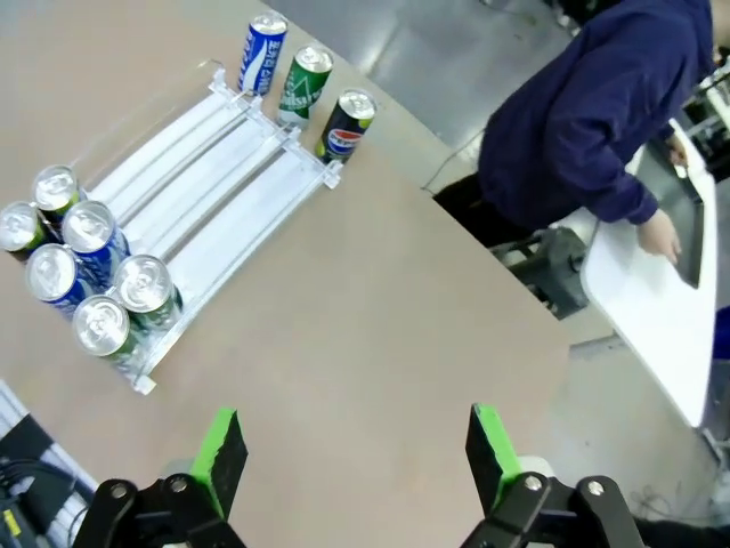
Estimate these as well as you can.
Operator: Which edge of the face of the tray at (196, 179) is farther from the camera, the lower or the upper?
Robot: the upper edge
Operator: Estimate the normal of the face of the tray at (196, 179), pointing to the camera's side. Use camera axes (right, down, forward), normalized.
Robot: [0.33, -0.30, -0.89]
